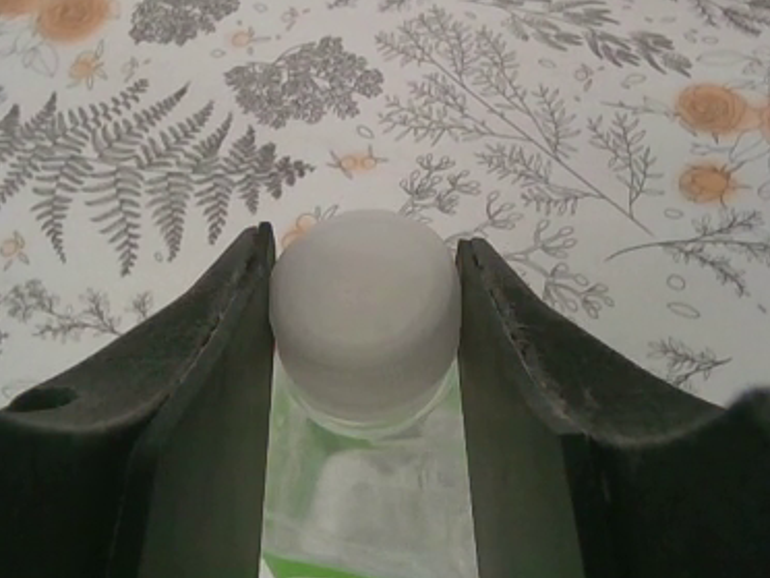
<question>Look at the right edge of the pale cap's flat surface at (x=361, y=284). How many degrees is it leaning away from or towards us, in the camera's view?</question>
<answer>Towards by 8°.</answer>
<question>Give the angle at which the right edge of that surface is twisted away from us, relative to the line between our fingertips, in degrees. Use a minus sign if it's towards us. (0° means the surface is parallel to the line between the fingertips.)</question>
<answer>-5</answer>
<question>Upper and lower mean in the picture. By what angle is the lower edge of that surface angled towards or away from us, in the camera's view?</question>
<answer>Towards by 37°.</answer>
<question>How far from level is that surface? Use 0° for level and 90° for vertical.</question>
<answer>10°.</answer>
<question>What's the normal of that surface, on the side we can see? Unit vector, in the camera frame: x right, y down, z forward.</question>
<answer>x=-0.09, y=-0.60, z=-0.80</answer>
